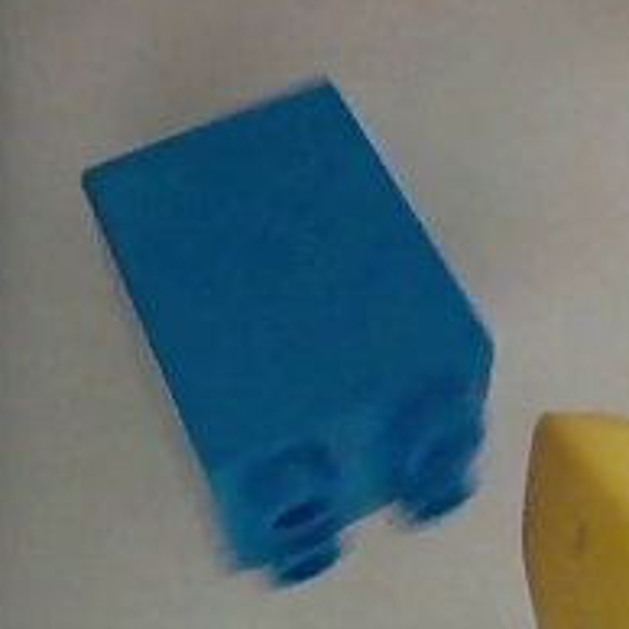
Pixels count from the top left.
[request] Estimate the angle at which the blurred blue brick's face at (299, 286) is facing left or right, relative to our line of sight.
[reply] Right by 2°
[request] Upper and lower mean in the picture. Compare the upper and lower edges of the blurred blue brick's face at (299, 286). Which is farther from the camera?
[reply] Upper
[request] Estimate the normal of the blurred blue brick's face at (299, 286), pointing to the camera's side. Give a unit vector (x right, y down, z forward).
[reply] x=0.04, y=-0.19, z=-0.98
